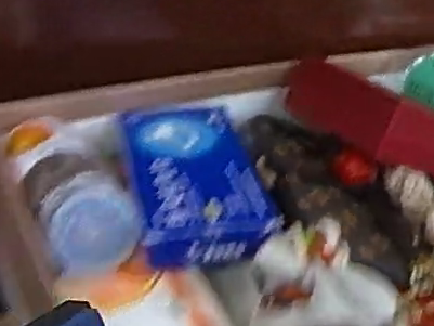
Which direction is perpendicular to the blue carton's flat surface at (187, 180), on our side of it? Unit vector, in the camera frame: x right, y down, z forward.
[0.02, -0.85, -0.53]

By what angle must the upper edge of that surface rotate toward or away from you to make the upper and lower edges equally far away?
Turn it 57° toward me

